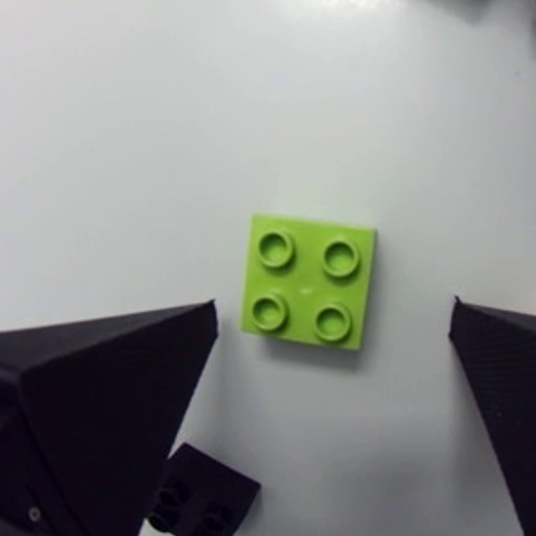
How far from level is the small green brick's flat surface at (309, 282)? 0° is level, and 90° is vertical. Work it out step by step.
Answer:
Normal (right, down, forward): x=-0.23, y=0.08, z=-0.97
Up: x=-0.26, y=0.11, z=-0.96
Result: 3 degrees.
